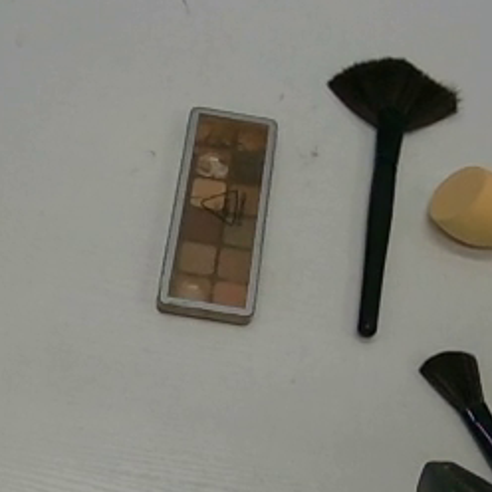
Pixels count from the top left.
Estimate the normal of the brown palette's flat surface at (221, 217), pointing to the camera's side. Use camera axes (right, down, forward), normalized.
[0.11, -0.50, -0.86]
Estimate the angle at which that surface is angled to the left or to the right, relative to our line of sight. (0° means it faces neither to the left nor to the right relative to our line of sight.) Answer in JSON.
{"direction": "right", "degrees": 5}
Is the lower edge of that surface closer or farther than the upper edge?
Closer
